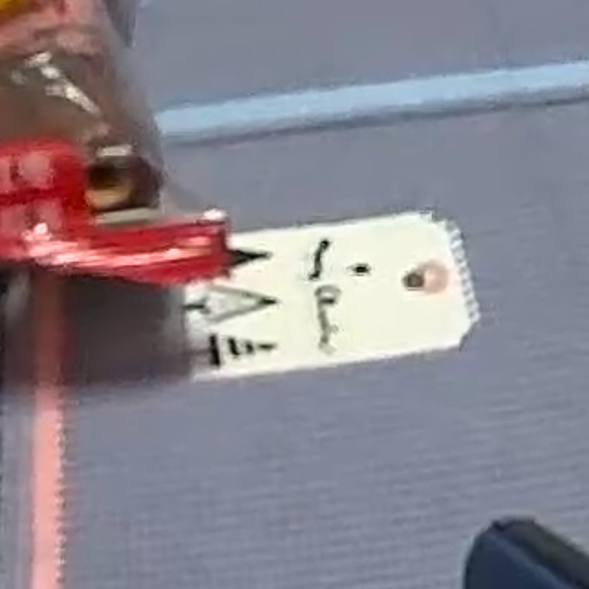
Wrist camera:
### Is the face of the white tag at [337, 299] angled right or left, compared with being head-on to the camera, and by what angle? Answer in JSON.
{"direction": "left", "degrees": 1}

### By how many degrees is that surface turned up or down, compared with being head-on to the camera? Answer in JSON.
{"direction": "up", "degrees": 38}

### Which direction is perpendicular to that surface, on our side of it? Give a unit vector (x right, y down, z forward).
[-0.03, -0.62, -0.78]

